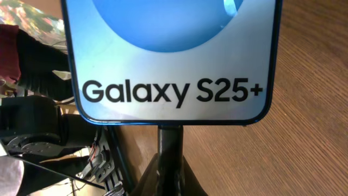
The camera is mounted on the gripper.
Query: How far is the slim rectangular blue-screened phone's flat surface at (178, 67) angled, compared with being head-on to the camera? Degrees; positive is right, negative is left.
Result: -1
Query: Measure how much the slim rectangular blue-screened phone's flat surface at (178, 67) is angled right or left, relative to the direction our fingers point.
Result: 3° left.
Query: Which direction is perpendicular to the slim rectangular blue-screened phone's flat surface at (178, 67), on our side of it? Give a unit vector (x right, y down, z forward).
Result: (-0.05, 0.24, -0.97)
